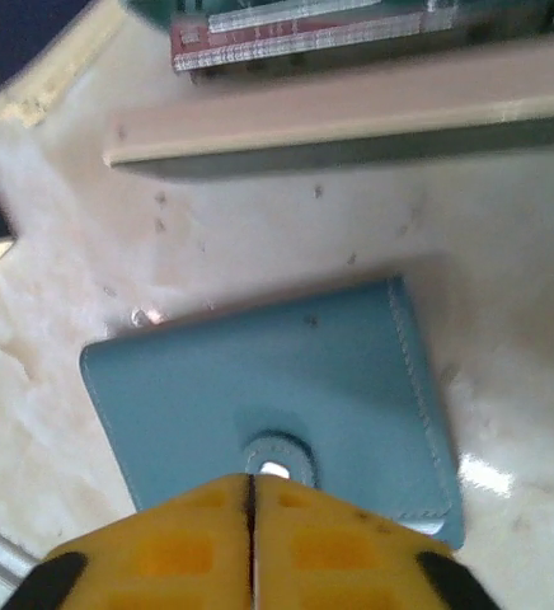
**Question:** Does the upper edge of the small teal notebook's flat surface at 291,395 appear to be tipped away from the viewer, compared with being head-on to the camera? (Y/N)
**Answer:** N

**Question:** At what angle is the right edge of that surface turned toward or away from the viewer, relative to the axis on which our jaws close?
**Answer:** 19° toward

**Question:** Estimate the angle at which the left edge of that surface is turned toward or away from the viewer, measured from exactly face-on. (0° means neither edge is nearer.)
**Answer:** 17° away

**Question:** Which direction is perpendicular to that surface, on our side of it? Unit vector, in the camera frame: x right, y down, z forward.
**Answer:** (-0.29, 0.21, -0.93)

